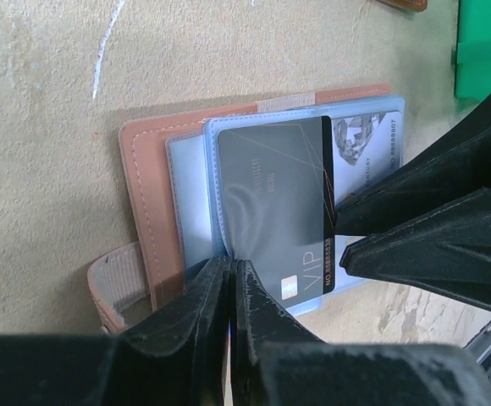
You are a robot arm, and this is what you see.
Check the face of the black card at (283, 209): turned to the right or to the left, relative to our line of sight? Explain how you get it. Normal (right, down, forward): (0.51, 0.17, -0.84)
Result: To the right.
